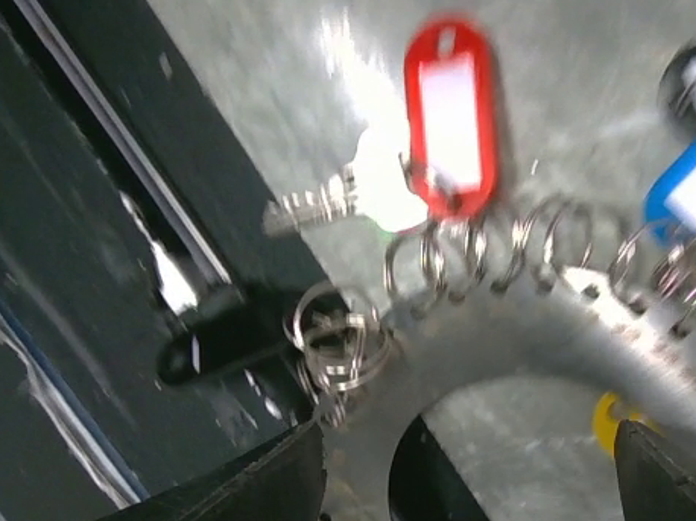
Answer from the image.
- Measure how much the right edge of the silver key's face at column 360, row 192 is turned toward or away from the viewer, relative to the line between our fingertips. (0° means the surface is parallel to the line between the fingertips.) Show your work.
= Normal (right, down, forward): [-0.41, 0.09, -0.91]
Line between the fingertips: [0.97, -0.02, -0.24]
Result: Toward the viewer by 11°
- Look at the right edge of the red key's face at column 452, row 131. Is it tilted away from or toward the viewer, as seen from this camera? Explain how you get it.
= Normal (right, down, forward): [-0.45, -0.04, -0.89]
Result: Toward the viewer
